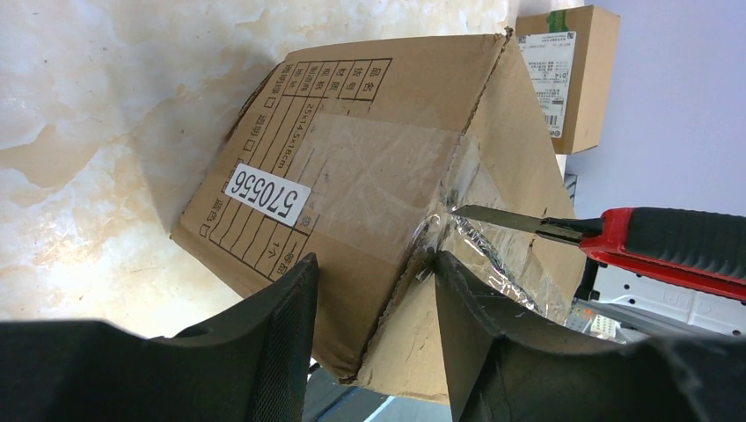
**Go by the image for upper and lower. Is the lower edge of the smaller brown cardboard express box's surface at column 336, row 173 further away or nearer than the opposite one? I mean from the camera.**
Nearer

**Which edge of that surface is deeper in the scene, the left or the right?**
The left edge

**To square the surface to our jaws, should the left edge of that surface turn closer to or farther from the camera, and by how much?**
Turn it 34 degrees closer to the camera

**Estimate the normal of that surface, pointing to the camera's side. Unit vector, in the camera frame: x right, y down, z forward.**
[-0.57, -0.39, -0.73]

